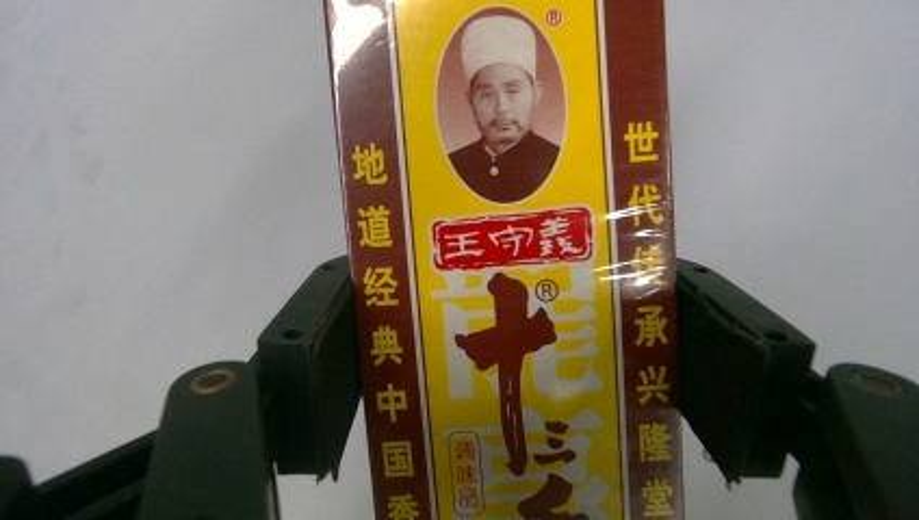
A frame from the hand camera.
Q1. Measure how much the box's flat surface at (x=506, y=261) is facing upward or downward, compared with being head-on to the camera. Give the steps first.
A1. Normal (right, down, forward): [-0.02, 0.10, -0.99]
Result: 6 deg down

